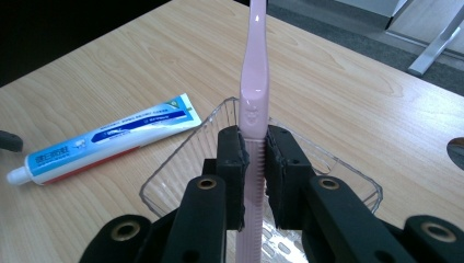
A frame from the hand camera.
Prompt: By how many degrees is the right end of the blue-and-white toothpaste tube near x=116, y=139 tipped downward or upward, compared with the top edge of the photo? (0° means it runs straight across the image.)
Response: 22° up

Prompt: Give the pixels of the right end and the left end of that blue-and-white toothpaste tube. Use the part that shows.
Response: x=195, y=107 and x=8, y=181

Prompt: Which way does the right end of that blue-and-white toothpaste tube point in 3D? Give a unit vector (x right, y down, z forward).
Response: [0.86, -0.39, 0.31]

